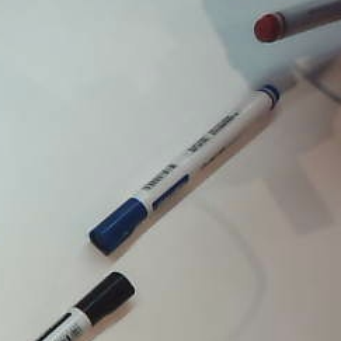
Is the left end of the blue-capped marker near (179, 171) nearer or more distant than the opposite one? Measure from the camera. Nearer
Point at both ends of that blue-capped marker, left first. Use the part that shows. (94, 245) and (276, 88)
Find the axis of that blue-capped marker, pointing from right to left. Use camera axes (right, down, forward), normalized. x=-0.63, y=0.56, z=-0.54
